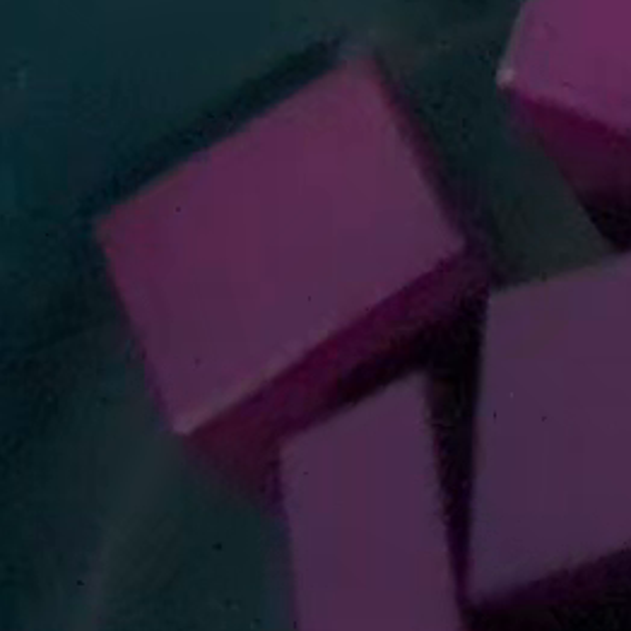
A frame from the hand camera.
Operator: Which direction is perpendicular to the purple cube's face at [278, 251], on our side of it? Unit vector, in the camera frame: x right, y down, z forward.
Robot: (-0.38, -0.33, -0.86)
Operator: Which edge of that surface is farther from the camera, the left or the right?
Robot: left
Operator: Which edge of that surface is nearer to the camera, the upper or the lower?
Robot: lower
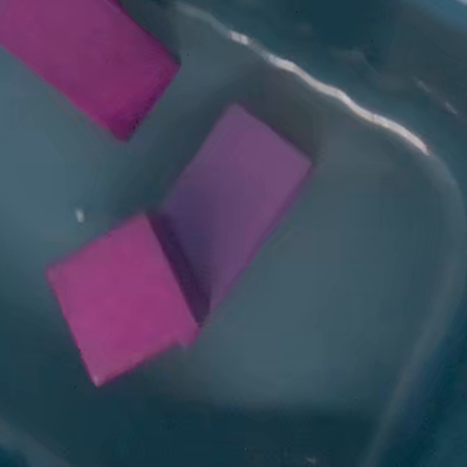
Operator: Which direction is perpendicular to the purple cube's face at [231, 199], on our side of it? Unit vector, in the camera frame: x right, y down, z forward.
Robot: (0.03, -0.01, -1.00)
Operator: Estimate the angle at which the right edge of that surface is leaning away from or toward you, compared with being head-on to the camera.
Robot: away by 2 degrees
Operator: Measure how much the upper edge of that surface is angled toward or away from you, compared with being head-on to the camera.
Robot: away by 3 degrees
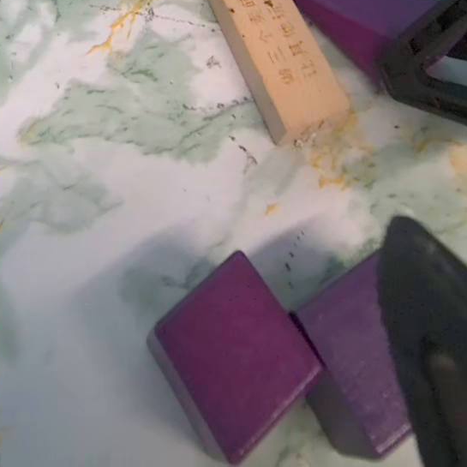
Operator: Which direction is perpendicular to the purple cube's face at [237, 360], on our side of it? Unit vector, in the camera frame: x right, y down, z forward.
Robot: (0.21, -0.18, -0.96)
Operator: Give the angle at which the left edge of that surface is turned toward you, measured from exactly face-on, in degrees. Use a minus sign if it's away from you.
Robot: 12
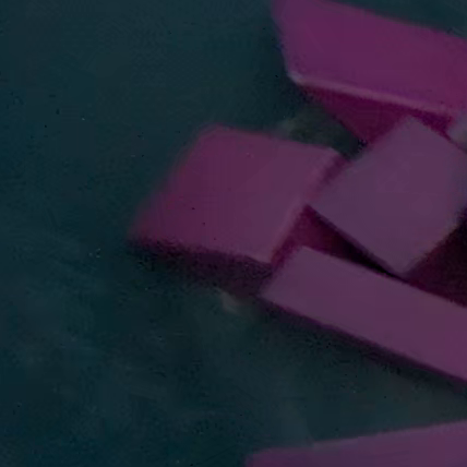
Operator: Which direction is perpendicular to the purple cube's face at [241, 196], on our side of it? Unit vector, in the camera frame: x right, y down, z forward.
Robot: (-0.63, -0.42, -0.65)
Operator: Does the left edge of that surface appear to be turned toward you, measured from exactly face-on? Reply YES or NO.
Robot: NO
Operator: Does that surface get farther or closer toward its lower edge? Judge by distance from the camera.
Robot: closer
